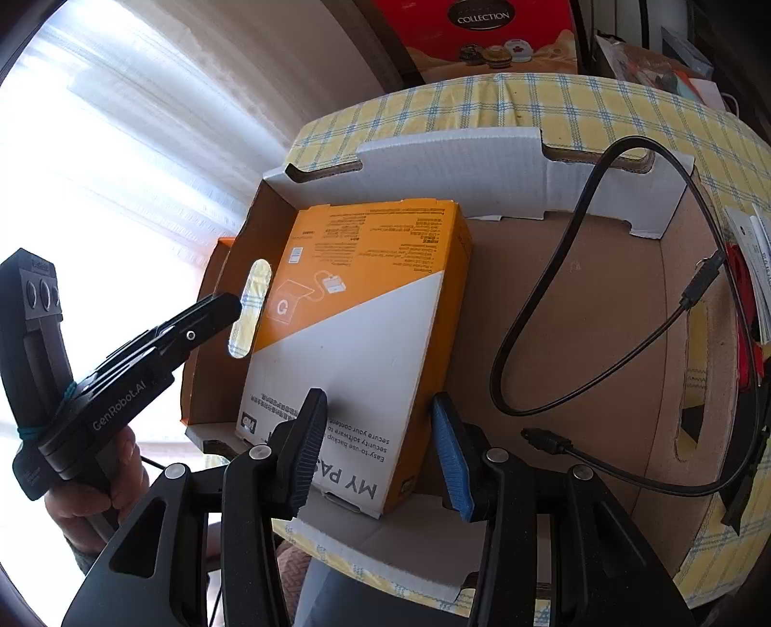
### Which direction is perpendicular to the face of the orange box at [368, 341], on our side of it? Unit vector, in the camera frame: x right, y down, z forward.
[-0.43, -0.26, -0.86]

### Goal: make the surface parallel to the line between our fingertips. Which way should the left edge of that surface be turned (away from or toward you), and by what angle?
turn it 27° toward me

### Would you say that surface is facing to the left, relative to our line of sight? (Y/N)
Y

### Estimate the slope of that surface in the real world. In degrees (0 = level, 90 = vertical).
1°

